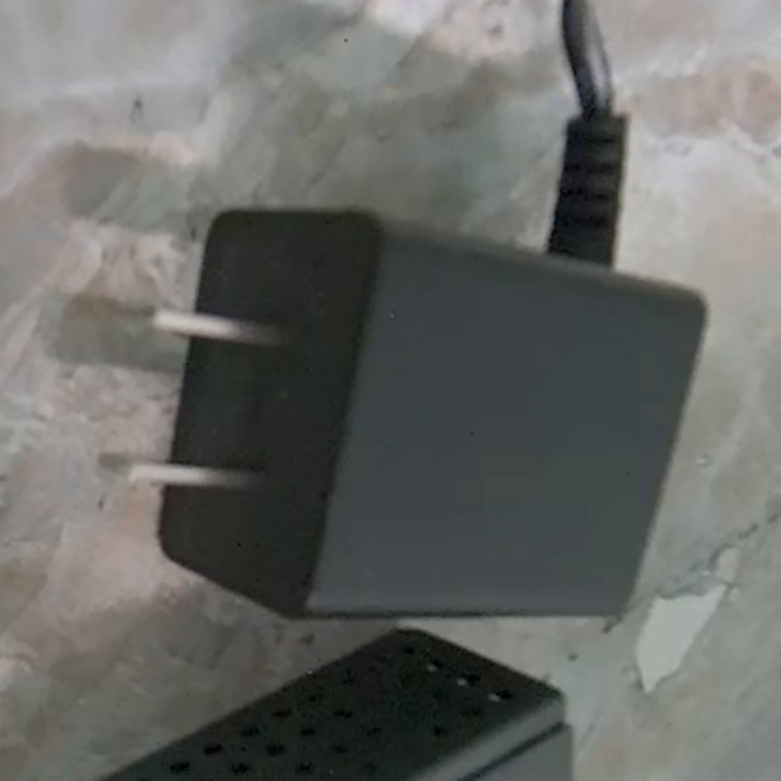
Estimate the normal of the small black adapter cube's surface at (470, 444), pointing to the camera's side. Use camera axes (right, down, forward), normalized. x=0.69, y=0.15, z=-0.71
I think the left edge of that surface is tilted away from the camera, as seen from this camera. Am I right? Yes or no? No
